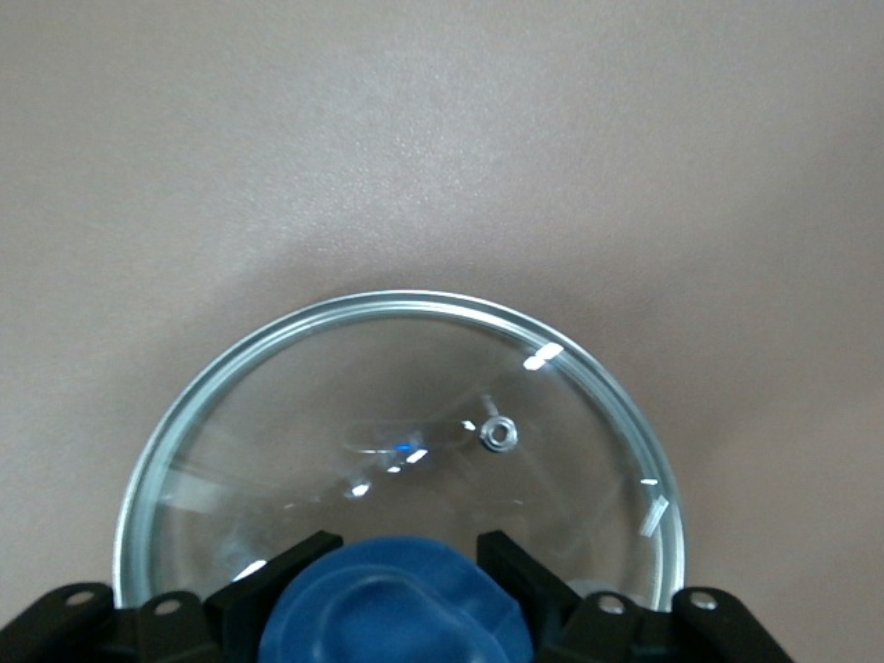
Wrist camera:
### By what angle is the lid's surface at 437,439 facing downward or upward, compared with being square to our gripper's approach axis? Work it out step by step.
Normal (right, down, forward): [0.07, 0.13, -0.99]
Fingers: [0.01, -0.08, 1.00]
Result: downward by 3 degrees

